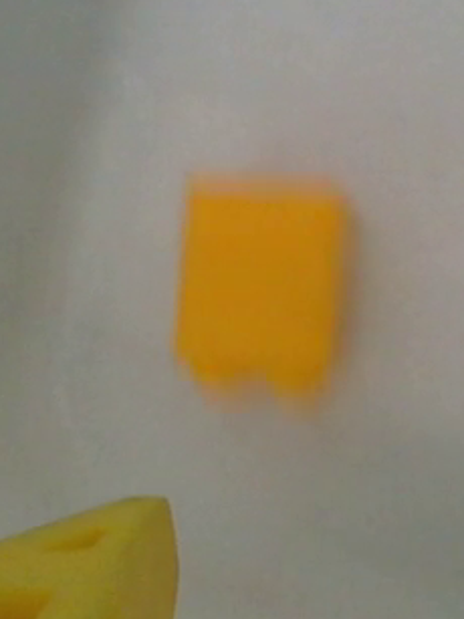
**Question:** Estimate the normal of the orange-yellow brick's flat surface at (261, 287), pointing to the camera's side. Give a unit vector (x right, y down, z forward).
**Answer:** (-0.23, 0.02, -0.97)

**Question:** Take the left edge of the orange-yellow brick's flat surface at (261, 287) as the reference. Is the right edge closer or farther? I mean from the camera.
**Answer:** Closer.

